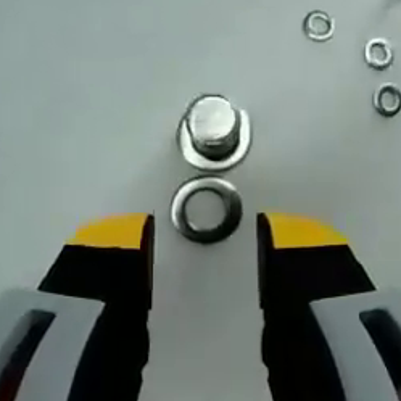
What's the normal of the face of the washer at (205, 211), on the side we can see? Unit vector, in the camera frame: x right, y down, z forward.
[-0.07, 0.07, -0.99]
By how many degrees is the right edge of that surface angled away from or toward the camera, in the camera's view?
Toward by 3 deg.
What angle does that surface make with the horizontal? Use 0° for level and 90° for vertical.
1 deg.
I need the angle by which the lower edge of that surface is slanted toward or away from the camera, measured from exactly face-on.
Away by 6 deg.
